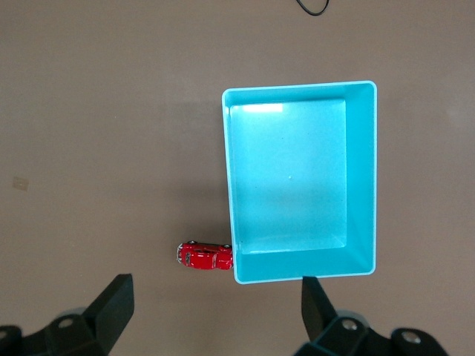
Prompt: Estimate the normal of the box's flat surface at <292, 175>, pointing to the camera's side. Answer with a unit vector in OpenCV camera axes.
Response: (0.00, 0.13, -0.99)

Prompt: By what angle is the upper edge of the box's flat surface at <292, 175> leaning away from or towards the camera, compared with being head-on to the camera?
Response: Towards the camera by 7°

